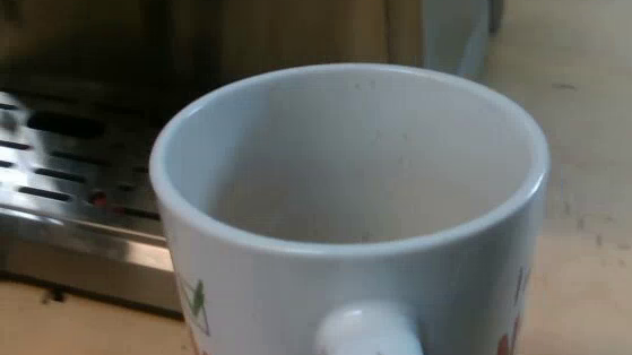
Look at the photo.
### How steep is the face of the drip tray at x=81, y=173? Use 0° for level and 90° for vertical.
0°

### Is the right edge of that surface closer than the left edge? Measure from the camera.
yes

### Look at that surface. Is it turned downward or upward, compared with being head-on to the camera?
up

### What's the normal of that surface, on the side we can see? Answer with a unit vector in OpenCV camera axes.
[-0.12, -0.74, -0.66]

